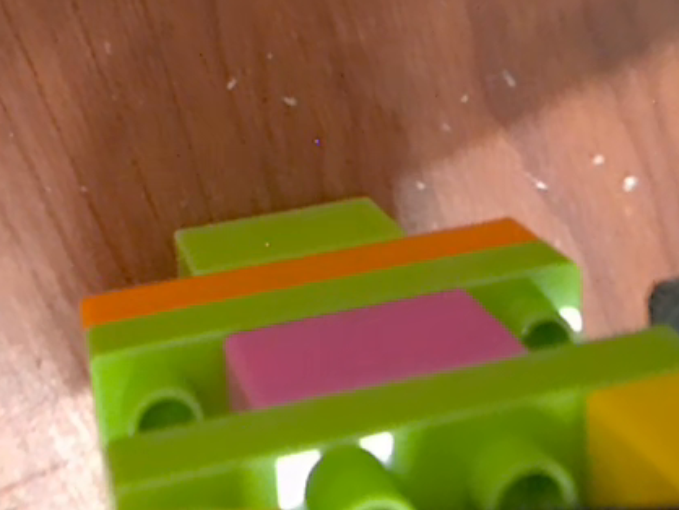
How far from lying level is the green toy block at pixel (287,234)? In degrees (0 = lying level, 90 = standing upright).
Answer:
3°
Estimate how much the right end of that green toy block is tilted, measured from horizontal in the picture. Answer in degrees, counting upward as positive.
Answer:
10
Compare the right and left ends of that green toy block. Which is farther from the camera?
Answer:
the right end
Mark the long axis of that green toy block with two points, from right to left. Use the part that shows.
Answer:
(399,214) and (176,254)
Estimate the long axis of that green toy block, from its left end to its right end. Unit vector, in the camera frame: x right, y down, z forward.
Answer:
x=0.95, y=-0.17, z=0.25
